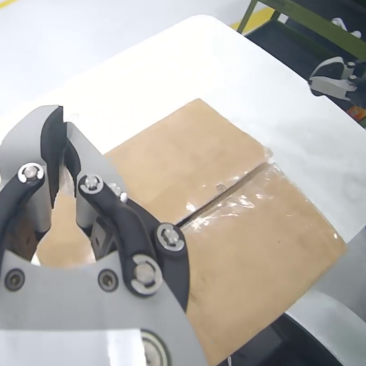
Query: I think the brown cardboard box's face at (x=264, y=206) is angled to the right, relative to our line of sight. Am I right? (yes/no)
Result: yes
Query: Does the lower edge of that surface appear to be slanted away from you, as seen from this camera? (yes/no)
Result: no
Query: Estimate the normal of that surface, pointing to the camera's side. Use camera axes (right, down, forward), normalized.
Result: (0.25, -0.26, -0.93)
